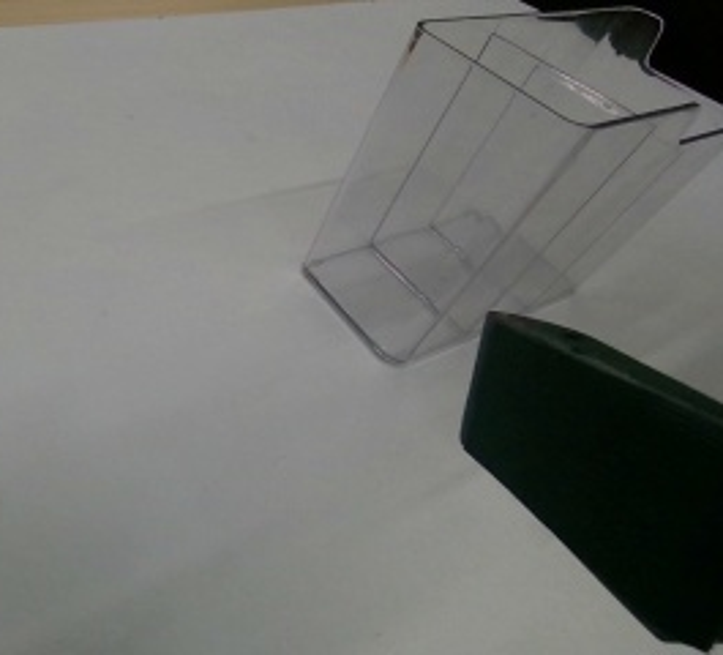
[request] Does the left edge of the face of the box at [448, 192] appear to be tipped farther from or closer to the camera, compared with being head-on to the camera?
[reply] Farther from the camera.
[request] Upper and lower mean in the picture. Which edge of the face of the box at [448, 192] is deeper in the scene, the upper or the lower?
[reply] The lower edge.
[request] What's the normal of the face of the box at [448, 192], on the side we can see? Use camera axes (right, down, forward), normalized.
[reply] (-0.64, 0.39, -0.66)
